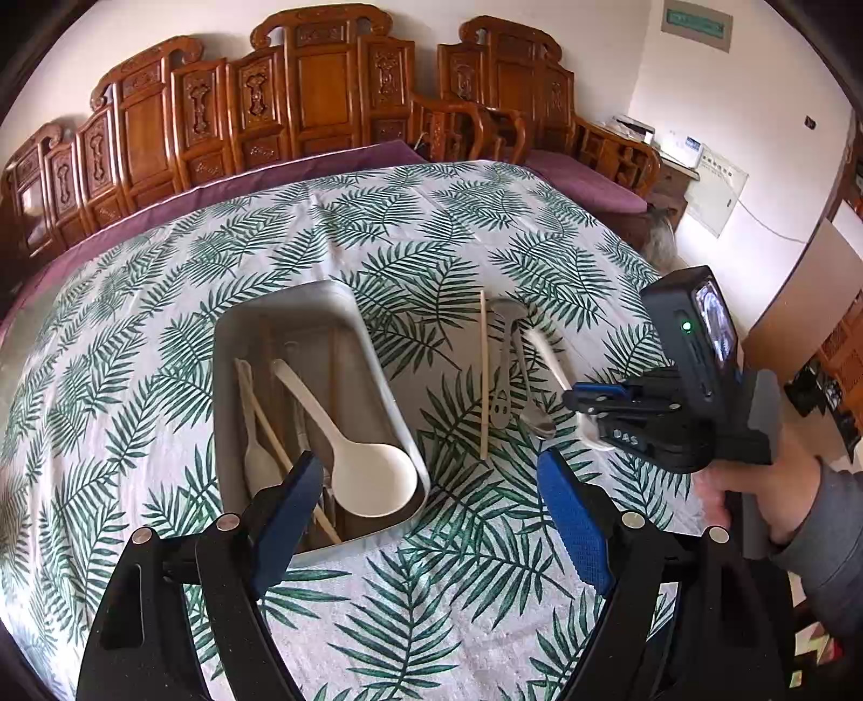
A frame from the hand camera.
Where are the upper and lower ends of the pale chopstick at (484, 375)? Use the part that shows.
(482, 289) and (484, 460)

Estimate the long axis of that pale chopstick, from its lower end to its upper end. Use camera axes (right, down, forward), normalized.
(0.09, -0.75, 0.65)

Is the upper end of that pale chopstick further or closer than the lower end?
further

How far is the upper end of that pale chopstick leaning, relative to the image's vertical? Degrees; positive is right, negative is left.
-1

